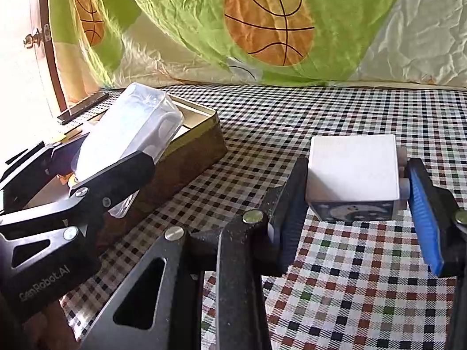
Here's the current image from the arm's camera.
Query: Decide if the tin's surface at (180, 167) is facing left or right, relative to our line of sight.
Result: right
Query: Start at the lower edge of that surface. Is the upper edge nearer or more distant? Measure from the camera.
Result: nearer
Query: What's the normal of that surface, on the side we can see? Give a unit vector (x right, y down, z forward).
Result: (0.71, 0.30, -0.64)
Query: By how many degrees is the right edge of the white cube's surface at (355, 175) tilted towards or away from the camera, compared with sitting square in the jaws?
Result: towards by 4 degrees
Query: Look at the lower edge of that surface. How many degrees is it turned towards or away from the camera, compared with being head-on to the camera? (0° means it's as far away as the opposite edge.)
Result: towards by 23 degrees
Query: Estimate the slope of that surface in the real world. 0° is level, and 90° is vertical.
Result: 26 degrees
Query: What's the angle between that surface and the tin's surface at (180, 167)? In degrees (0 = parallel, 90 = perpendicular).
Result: 85 degrees
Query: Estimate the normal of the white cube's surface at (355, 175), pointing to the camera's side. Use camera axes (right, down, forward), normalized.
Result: (-0.43, -0.41, -0.81)
